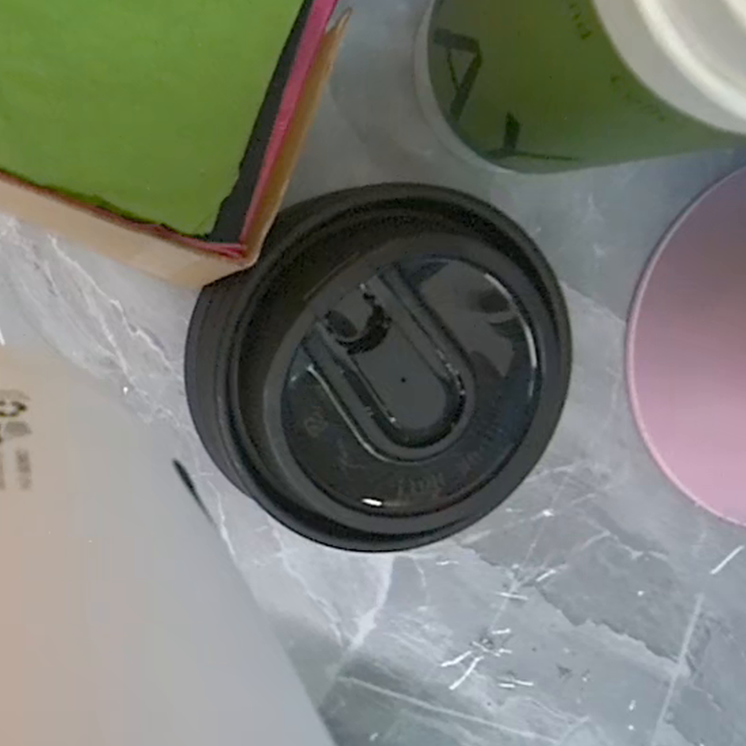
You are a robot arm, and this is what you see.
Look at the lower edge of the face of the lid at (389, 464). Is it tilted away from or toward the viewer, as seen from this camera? away from the viewer
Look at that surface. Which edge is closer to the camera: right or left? the left edge
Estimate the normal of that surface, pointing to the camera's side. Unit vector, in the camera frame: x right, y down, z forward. x=0.32, y=0.17, z=-0.93
